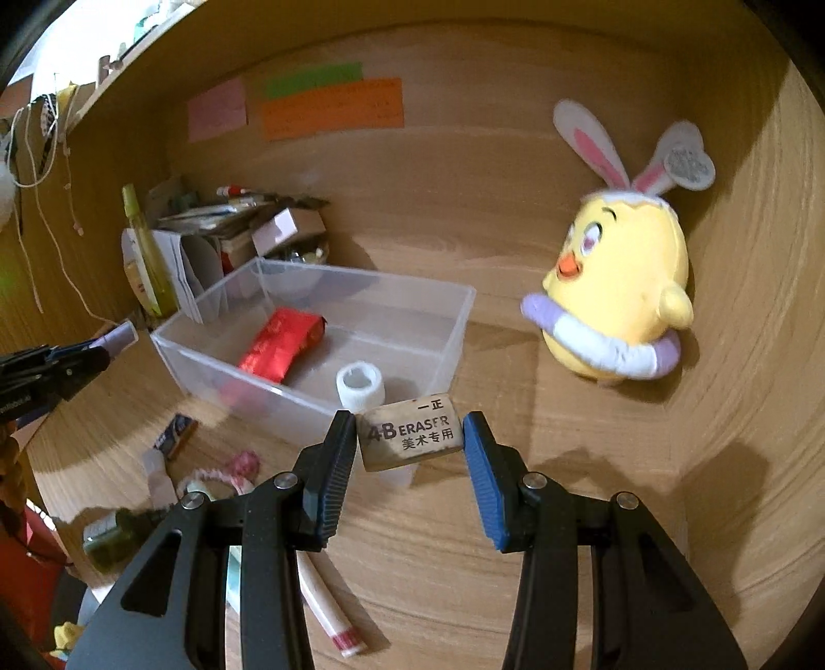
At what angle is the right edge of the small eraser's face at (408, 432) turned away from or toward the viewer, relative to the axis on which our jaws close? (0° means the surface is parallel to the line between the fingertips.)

away by 1°

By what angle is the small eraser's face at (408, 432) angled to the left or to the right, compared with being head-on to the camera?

right by 2°

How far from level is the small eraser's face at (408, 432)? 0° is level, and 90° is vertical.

20°

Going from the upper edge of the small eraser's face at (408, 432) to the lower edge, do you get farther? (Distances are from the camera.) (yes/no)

no

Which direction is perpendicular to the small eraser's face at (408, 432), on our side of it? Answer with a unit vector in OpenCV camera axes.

(0.04, -0.54, -0.84)

